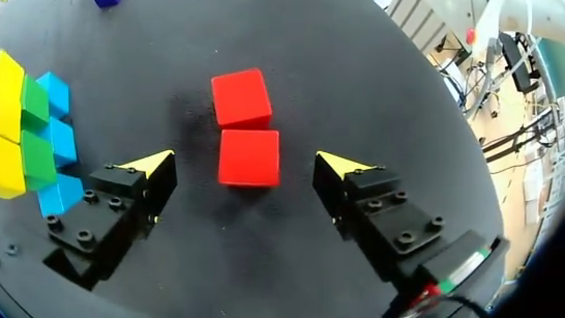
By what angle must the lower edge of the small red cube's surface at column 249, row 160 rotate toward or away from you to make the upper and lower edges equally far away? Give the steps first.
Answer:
Normal (right, down, forward): [0.14, -0.13, -0.98]
Result: turn it 7° away from me
